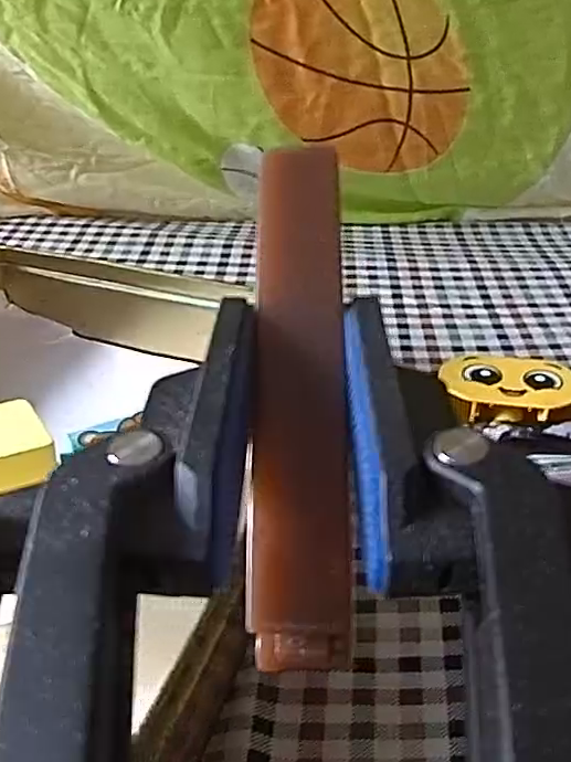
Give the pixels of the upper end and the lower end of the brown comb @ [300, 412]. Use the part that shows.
[299, 147] and [301, 672]
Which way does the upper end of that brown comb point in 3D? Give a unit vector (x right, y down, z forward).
[0.01, -0.94, 0.35]
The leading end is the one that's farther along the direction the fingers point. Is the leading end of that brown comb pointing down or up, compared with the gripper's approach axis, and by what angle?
up by 34°
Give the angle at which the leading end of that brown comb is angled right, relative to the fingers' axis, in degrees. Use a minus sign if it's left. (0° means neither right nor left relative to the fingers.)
0
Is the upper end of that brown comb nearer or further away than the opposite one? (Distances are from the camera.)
further away
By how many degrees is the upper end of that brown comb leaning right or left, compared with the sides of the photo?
0°
